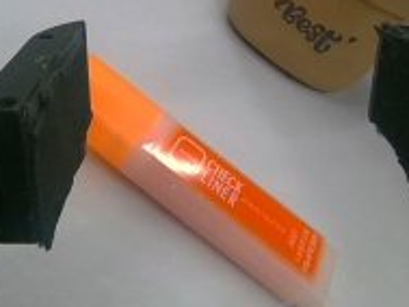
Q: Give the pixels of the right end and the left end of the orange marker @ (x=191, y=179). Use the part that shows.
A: (x=327, y=294) and (x=70, y=76)
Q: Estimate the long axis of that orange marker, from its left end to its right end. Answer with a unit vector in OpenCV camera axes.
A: (0.77, 0.63, 0.10)
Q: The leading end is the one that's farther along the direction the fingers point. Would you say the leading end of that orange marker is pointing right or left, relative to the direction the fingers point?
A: Left.
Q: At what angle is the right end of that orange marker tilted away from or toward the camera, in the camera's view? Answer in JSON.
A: {"direction": "away", "degrees": 7}
